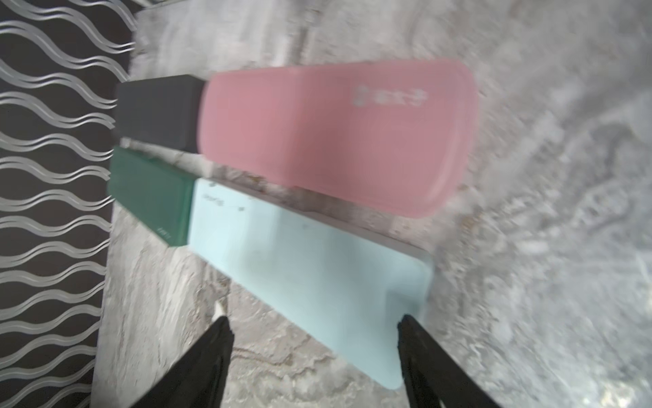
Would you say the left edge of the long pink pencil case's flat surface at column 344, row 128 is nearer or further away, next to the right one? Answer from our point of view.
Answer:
Further away.
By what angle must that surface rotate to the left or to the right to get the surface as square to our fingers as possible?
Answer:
Turn it to the right by 36°.
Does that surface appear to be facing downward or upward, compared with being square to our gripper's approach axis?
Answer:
Upward.
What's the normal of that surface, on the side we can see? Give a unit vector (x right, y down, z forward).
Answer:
[-0.52, 0.03, -0.86]
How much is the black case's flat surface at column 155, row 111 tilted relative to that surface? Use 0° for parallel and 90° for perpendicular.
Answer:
2°.
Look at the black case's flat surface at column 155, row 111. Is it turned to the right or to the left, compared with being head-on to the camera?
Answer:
To the left.
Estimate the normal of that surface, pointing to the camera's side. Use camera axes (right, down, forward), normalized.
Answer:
[-0.49, 0.03, -0.87]
